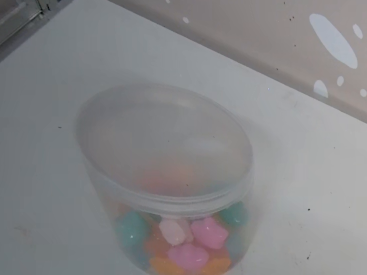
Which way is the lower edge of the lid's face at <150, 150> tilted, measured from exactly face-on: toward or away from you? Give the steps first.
Normal (right, down, forward): [0.05, -0.63, -0.77]
Result: toward

